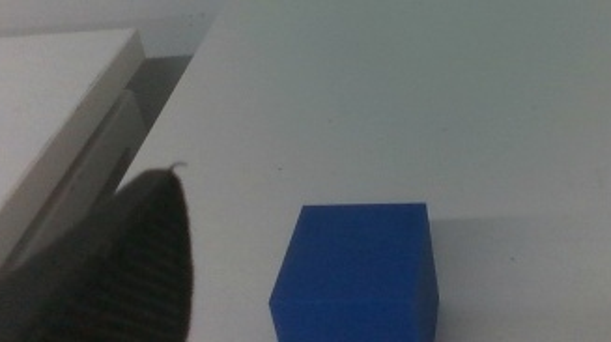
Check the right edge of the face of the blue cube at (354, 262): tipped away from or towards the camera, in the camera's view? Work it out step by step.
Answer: Normal (right, down, forward): [-0.19, -0.76, -0.62]
Result: Towards.
